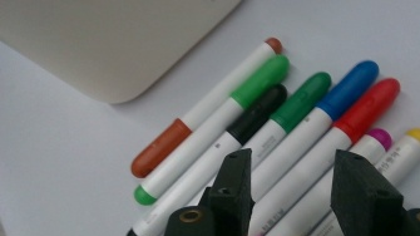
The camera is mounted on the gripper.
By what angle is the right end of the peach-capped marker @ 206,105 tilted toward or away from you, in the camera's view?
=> away from me by 5 deg
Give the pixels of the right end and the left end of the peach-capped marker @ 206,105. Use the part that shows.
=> 278,39 and 133,174
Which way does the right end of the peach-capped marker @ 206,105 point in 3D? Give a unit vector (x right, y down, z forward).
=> [0.72, -0.69, 0.06]
